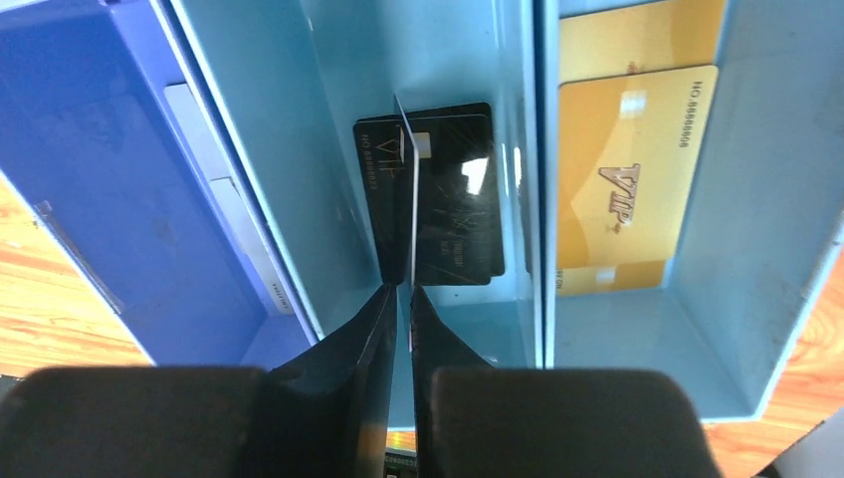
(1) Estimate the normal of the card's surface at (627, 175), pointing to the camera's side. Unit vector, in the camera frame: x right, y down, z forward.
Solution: [-0.06, 0.58, -0.81]
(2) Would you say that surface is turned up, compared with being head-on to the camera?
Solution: no
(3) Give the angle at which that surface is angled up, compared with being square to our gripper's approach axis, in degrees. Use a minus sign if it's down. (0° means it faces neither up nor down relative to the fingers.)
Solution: 15
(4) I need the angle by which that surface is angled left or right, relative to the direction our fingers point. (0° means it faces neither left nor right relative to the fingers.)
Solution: 4 degrees left
